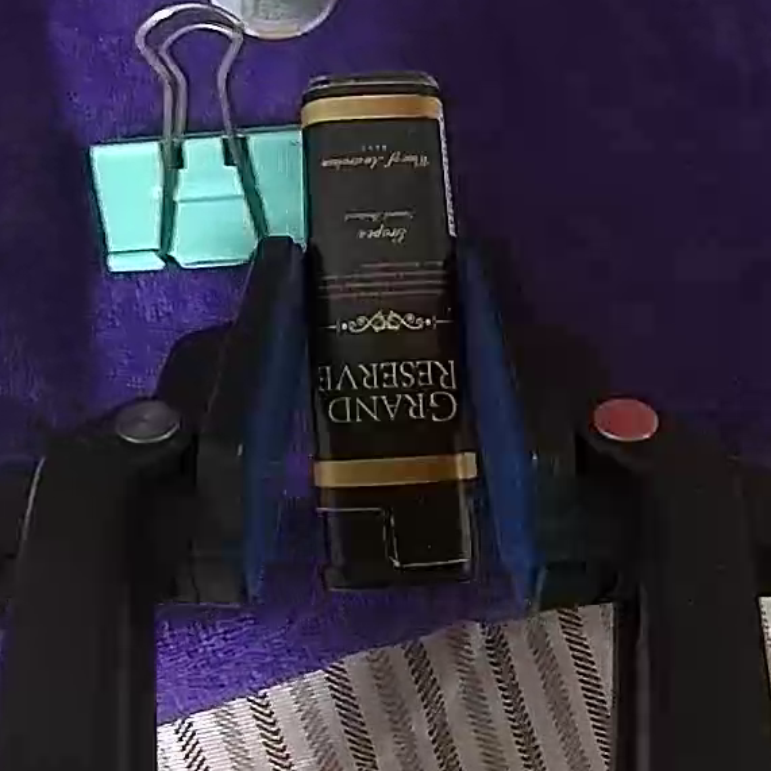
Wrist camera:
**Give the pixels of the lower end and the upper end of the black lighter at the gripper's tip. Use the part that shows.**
(x=405, y=585) and (x=371, y=75)

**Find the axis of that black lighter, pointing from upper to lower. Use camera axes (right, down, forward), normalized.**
(0.06, 1.00, -0.03)

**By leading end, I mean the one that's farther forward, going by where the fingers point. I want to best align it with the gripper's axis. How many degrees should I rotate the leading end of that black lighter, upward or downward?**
Turn it 50° down

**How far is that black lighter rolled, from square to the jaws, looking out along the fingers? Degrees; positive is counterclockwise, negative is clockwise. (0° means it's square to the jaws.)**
5

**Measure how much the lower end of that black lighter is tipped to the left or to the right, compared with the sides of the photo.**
4° right

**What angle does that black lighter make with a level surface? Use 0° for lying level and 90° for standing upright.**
2°

